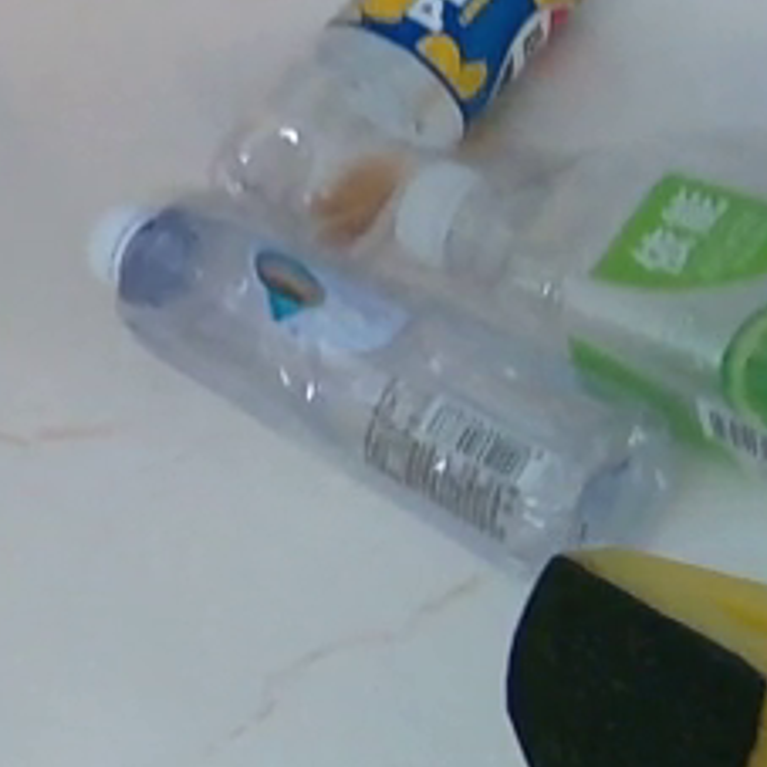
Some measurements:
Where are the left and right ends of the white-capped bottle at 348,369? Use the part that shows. 98,230 and 641,532
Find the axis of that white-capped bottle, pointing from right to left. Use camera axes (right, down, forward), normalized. [-0.73, -0.41, 0.55]
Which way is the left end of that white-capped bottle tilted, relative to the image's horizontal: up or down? up
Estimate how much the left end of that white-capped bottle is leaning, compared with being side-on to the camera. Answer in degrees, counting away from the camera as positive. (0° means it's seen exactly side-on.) 37
